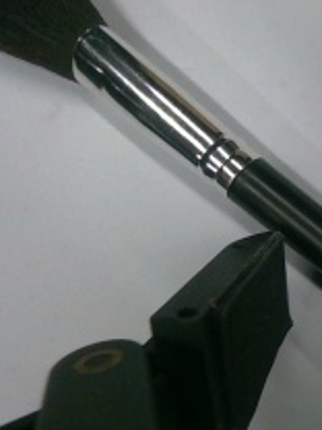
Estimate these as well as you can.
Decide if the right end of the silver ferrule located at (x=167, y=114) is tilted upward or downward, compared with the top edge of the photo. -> Downward.
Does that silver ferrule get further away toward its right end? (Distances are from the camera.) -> No.
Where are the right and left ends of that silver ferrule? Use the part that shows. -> (x=240, y=173) and (x=78, y=41)
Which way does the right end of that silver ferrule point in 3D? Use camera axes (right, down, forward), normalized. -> (0.69, 0.62, -0.37)
